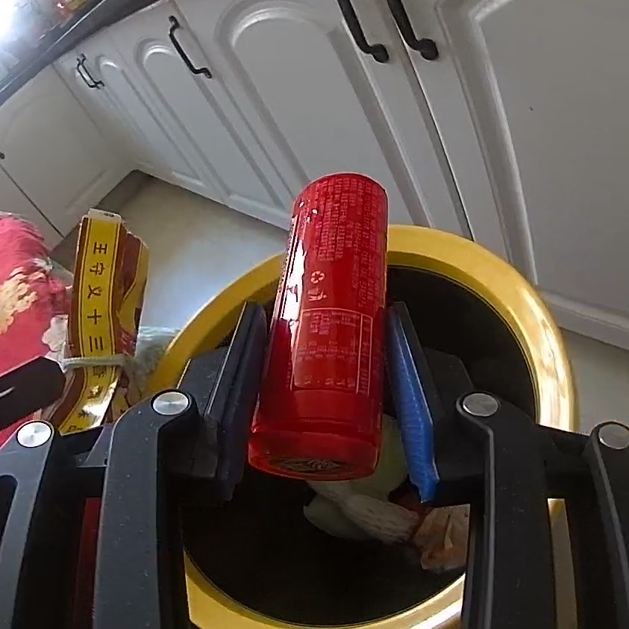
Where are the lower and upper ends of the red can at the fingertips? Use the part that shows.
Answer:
(312, 479) and (343, 172)
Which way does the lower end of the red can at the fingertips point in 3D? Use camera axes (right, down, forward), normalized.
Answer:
(-0.11, 0.87, -0.48)
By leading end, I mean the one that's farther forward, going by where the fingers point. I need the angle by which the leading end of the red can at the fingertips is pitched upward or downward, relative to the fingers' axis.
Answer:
32° upward
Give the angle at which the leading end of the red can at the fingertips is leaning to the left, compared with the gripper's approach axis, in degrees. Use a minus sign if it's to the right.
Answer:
-6
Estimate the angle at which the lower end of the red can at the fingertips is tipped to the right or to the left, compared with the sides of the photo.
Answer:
6° to the left
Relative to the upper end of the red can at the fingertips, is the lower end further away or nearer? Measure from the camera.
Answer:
nearer
